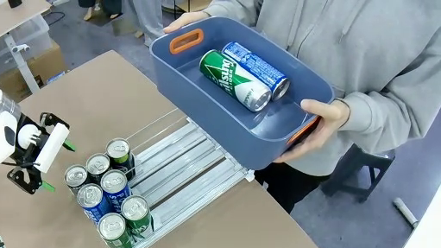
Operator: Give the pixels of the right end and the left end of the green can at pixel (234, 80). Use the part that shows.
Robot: (266, 104) and (202, 57)
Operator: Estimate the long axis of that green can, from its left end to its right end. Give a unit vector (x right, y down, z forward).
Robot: x=0.69, y=0.60, z=-0.40
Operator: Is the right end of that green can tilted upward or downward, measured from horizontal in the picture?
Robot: downward
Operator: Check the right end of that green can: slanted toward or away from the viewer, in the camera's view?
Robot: toward the viewer
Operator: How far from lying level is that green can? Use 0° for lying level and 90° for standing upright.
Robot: 0°
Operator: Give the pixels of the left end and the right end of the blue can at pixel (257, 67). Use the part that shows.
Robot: (225, 45) and (287, 90)
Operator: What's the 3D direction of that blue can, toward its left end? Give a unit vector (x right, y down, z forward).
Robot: x=-0.70, y=-0.61, z=0.37
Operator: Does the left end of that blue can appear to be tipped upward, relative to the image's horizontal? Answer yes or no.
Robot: yes
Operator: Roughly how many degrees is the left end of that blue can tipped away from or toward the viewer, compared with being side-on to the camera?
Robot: away from the viewer by 23°
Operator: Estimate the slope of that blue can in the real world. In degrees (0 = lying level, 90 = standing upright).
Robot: 1°
